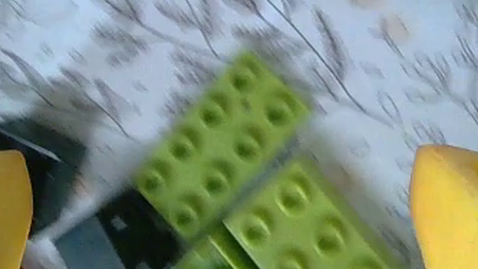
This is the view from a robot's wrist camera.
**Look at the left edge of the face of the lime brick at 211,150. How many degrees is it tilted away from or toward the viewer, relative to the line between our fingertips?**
13 degrees away from the viewer

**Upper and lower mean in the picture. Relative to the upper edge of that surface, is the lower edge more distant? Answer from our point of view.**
yes

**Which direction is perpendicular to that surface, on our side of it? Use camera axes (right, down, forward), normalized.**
[-0.18, 0.11, -0.98]

